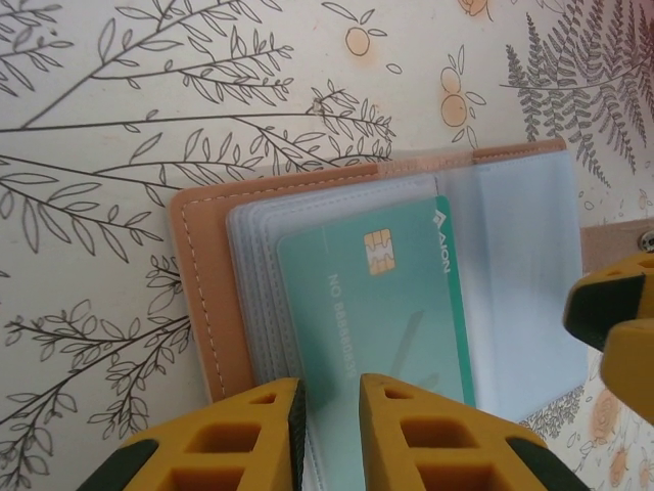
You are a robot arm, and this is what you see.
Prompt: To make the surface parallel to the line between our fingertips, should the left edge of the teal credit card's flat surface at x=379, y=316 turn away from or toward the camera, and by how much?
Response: turn it 29° away from the camera

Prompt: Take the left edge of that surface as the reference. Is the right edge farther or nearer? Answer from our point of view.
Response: farther

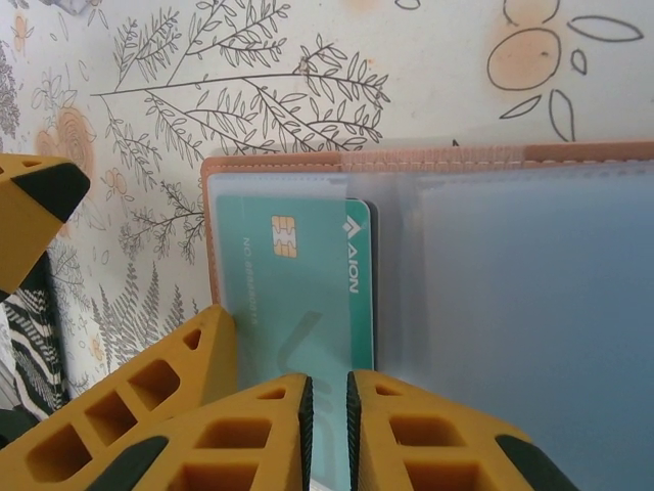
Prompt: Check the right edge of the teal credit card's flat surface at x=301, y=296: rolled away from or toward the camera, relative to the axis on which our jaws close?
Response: toward

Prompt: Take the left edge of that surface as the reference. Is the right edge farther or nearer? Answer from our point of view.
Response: nearer

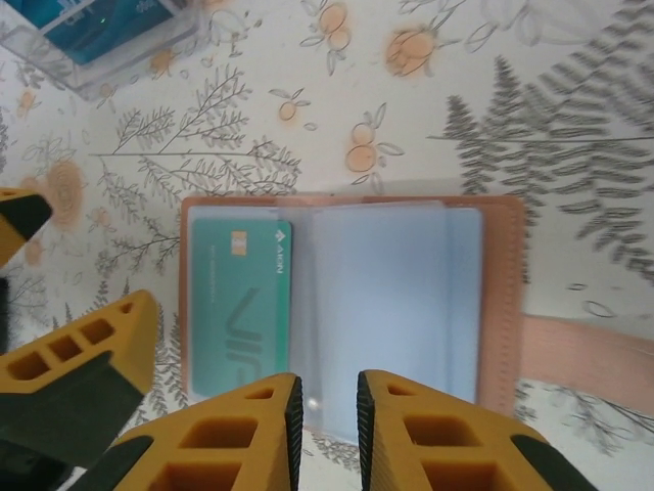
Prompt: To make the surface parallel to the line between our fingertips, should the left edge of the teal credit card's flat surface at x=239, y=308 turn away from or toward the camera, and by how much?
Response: turn it 26° toward the camera

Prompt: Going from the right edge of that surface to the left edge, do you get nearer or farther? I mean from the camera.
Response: farther

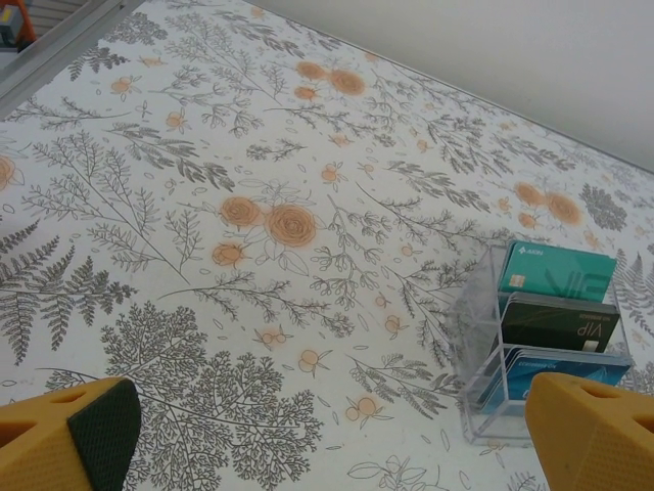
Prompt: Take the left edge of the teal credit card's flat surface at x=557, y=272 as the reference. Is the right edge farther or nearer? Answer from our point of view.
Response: farther

